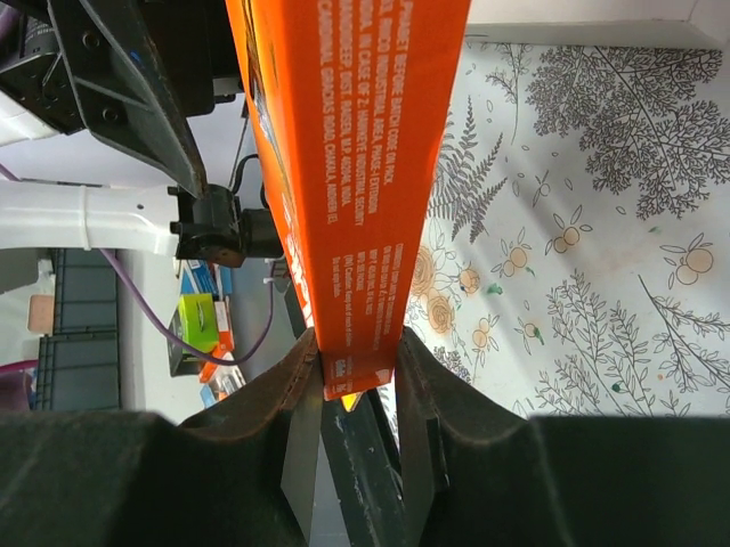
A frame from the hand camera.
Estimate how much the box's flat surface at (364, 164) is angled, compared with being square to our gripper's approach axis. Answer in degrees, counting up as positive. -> -5
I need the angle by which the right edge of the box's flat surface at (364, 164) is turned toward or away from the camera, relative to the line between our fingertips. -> 15° away from the camera
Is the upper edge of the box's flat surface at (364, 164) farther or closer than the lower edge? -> closer
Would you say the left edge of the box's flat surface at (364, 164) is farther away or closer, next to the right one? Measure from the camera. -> closer
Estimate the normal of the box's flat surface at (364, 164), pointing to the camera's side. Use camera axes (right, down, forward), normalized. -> (0.26, 0.79, -0.56)
